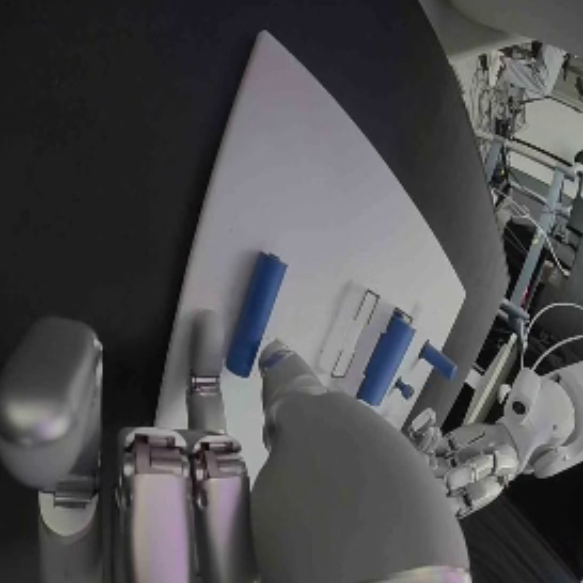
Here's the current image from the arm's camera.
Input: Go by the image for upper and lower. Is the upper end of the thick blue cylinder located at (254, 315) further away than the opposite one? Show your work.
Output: Ends: upper (275, 257); lower (235, 373)
Axis, lower to upper (right, down, forward): x=0.42, y=-0.90, z=-0.10
Result: no
